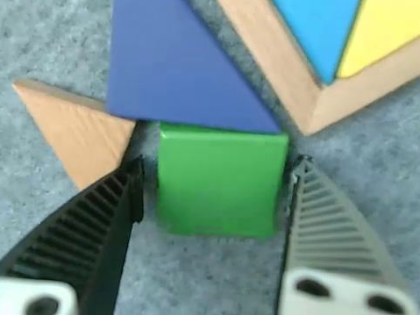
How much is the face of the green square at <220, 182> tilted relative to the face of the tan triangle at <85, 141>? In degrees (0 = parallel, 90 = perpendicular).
8°
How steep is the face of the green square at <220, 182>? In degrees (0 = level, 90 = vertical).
1°
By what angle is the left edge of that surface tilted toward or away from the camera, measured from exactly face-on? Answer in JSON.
{"direction": "toward", "degrees": 5}
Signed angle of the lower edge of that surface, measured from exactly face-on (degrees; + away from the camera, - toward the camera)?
33
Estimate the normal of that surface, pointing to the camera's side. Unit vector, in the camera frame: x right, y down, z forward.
[0.06, 0.49, -0.87]
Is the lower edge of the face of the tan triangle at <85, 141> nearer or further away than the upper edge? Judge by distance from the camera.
further away
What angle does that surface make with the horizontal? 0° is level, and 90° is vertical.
8°
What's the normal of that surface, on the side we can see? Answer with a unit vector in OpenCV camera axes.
[-0.02, 0.59, -0.81]
